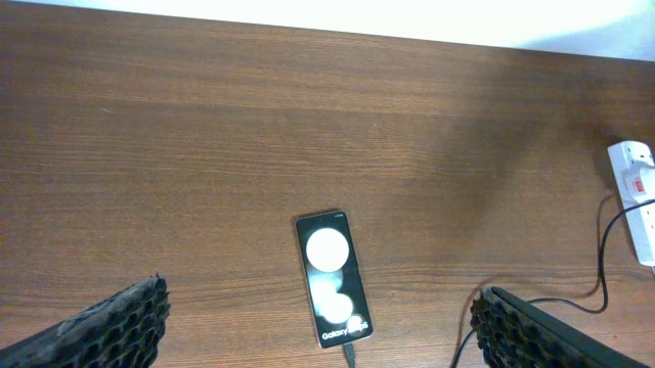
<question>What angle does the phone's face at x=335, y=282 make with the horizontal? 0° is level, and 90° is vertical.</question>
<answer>1°</answer>
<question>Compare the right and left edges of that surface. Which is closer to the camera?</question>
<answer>left</answer>
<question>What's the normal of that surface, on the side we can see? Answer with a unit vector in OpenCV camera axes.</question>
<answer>(0.18, -0.27, -0.95)</answer>
